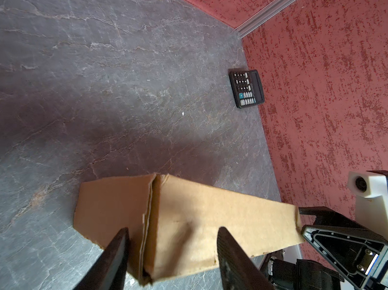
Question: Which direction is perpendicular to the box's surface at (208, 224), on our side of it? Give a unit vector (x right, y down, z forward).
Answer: [0.75, -0.18, -0.64]

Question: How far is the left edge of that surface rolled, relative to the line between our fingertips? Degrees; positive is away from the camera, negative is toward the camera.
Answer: -41

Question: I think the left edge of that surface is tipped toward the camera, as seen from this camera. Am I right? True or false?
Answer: True

